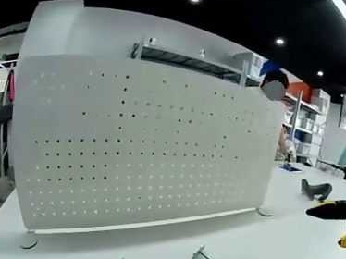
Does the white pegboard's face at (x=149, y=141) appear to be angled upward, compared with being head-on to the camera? nope
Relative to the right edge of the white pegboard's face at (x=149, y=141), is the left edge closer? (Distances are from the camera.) yep
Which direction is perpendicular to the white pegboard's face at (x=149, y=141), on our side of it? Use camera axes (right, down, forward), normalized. x=0.35, y=0.12, z=-0.93
